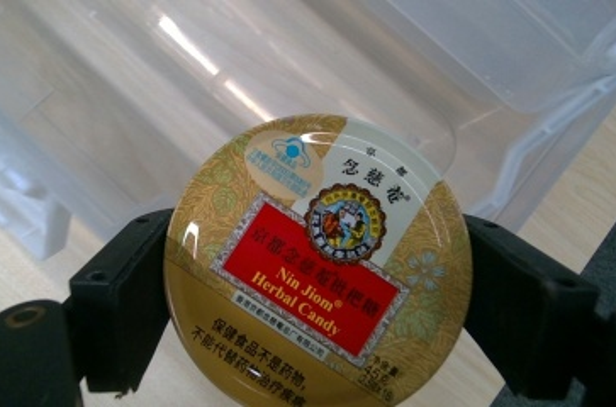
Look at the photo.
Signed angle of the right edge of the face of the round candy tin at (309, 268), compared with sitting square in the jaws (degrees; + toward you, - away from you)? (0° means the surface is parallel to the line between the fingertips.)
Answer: 2
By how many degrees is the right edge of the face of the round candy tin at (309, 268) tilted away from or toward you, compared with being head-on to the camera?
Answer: 4° away
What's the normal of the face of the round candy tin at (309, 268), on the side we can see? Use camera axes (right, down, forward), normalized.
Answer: [0.07, -0.03, -1.00]
